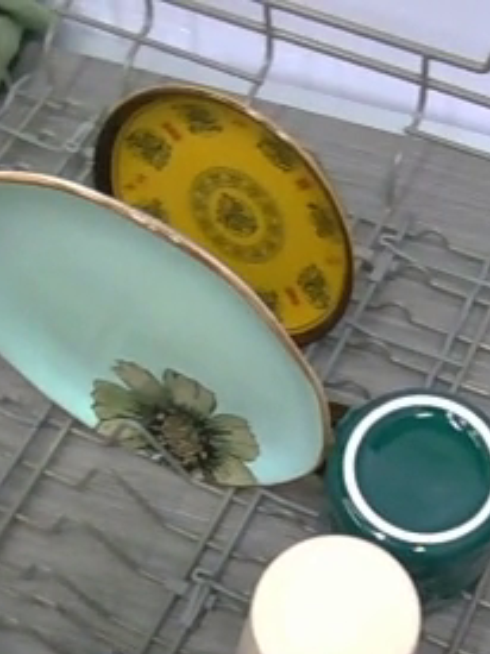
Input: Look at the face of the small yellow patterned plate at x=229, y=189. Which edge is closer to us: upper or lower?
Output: upper
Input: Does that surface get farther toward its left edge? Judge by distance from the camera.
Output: yes
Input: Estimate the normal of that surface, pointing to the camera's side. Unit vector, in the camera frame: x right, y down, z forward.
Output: [-0.46, 0.61, -0.64]
